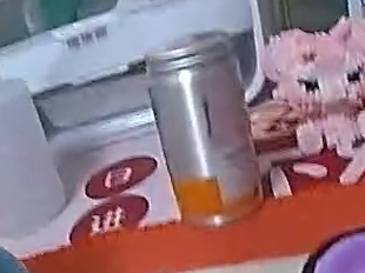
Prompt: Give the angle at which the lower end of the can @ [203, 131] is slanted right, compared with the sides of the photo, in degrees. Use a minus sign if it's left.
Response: 10

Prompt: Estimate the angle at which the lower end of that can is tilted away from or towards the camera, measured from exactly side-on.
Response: away by 14 deg

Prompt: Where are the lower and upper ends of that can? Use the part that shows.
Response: [221, 223] and [187, 39]

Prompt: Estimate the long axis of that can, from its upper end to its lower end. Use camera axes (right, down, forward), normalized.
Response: (0.22, 0.95, 0.24)

